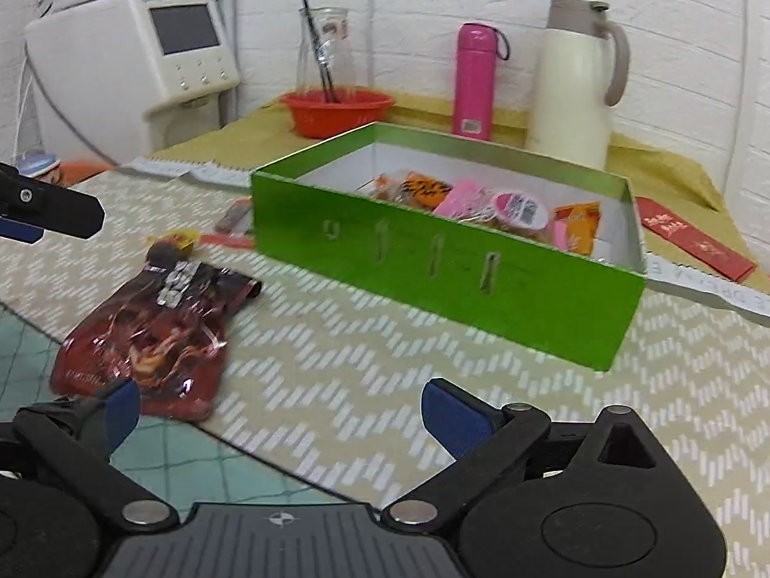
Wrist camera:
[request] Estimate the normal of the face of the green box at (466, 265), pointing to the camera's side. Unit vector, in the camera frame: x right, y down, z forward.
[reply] [-0.44, 0.48, -0.76]
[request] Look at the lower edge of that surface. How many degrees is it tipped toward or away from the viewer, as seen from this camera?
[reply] 27° away
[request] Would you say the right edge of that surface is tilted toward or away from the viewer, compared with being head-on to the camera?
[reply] Toward
